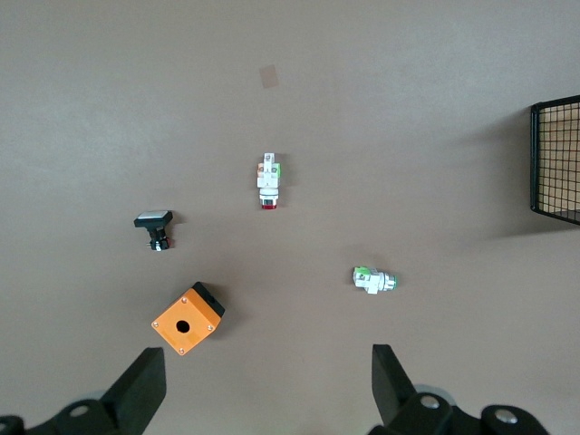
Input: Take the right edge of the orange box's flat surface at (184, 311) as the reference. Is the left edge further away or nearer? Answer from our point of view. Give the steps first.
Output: Normal (right, down, forward): (-0.09, 0.19, -0.98)
Result: Further away.
